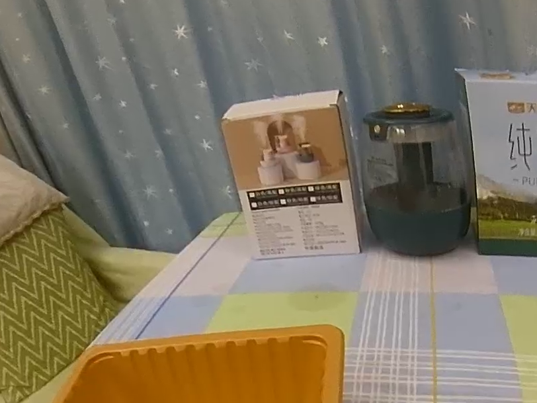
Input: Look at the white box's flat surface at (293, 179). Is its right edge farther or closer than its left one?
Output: closer
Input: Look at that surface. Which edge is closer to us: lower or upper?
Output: the upper edge
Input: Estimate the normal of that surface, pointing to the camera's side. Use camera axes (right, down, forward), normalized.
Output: x=-0.21, y=0.31, z=-0.93
